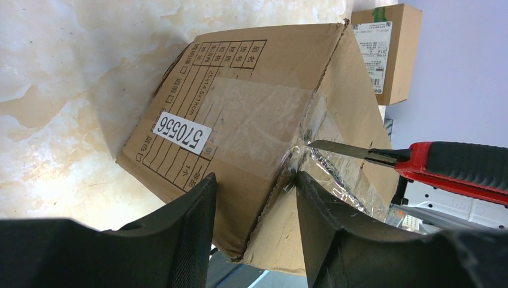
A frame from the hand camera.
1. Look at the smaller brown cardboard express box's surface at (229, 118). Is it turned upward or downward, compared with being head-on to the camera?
Upward
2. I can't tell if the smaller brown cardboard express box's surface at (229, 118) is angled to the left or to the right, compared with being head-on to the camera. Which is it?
To the left
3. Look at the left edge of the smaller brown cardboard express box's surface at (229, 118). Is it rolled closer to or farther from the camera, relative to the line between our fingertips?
Farther from the camera
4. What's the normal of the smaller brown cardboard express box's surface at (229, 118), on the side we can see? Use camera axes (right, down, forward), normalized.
(-0.57, -0.39, -0.73)
